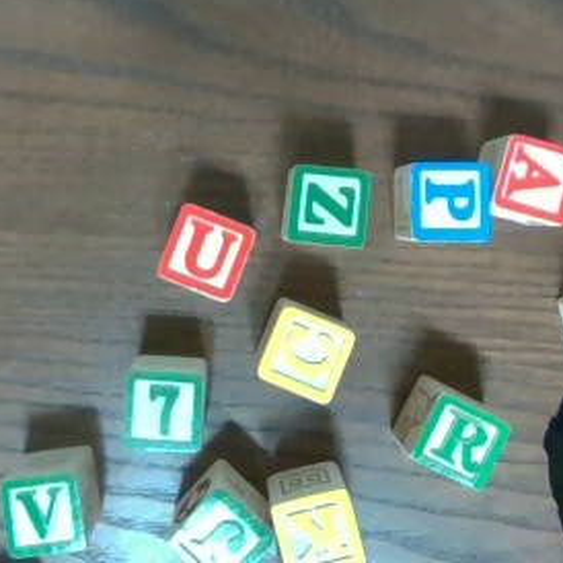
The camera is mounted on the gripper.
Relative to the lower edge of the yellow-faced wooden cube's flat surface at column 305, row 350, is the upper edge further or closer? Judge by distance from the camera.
closer
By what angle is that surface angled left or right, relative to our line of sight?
5 degrees right
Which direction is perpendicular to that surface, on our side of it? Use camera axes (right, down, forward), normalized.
[0.06, 0.09, -0.99]
